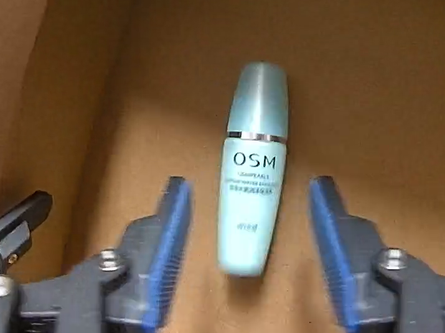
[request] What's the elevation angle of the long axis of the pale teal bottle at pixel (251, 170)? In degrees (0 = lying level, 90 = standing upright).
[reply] 5 degrees
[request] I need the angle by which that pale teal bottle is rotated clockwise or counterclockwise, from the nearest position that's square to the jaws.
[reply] 6 degrees clockwise
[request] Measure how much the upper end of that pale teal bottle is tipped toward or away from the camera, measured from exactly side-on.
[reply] 7 degrees toward
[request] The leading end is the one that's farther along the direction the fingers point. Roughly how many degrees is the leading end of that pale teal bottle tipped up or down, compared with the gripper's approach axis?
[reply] 69 degrees up
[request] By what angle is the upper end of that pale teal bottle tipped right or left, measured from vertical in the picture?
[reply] 6 degrees right
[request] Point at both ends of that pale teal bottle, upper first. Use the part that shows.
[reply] (261, 61) and (240, 277)
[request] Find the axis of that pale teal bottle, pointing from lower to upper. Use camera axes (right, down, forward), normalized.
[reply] (0.10, -0.99, -0.11)
